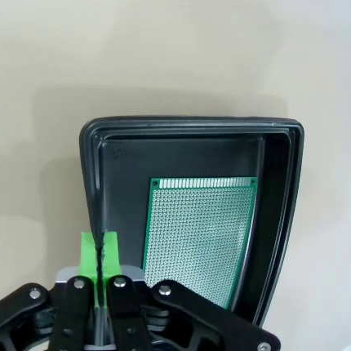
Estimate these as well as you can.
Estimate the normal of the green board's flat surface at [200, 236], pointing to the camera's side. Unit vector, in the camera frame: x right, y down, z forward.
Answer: [0.32, 0.25, -0.92]
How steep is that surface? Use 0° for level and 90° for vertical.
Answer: 1 degree
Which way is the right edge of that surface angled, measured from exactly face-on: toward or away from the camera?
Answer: Away
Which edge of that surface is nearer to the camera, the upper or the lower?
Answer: Upper
